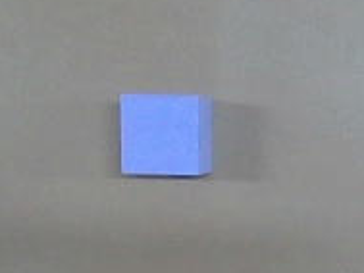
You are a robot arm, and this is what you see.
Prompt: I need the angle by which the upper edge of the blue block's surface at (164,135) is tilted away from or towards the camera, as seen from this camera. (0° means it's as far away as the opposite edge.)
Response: Towards the camera by 1°.

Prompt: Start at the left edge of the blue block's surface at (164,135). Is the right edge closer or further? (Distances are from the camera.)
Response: Closer.

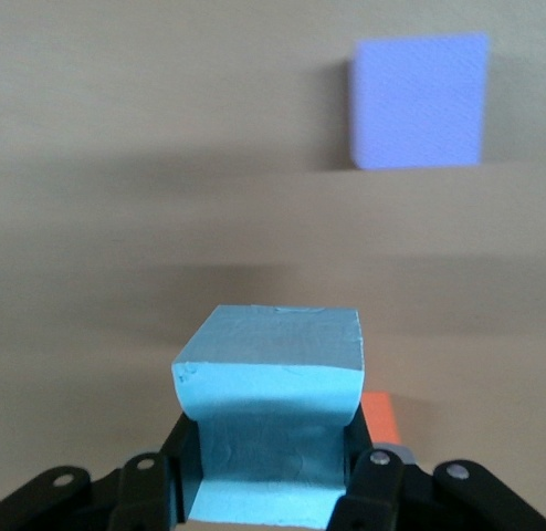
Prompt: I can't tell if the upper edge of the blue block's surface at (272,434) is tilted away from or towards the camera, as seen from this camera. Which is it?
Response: Towards the camera.

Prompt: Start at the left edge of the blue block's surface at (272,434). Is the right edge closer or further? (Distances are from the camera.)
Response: Closer.

